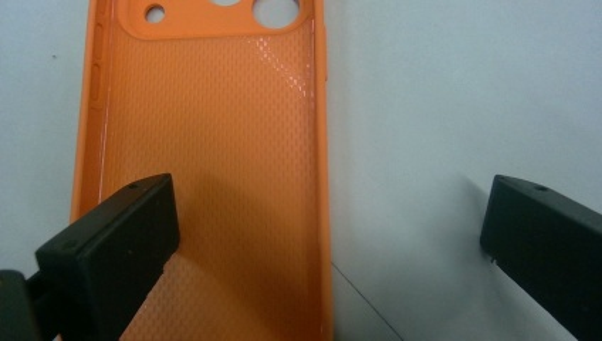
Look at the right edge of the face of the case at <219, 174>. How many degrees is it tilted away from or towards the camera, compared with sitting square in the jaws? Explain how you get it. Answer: Normal (right, down, forward): [-0.03, -0.17, -0.98]
Line between the fingertips: [1.00, 0.01, 0.01]
Result: towards by 2 deg
